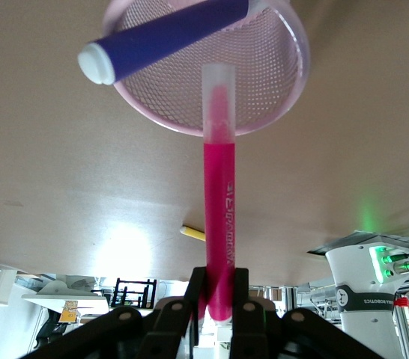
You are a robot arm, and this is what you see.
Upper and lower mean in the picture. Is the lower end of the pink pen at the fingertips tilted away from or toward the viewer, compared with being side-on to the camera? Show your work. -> Ends: lower 220,321; upper 218,63
Axis, upper to lower (right, down, forward): [0.02, 0.98, 0.21]
Result: Away
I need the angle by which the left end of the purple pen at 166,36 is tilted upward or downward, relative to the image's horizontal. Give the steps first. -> Ends: left 82,70; right 249,3
Result: Down by 22°
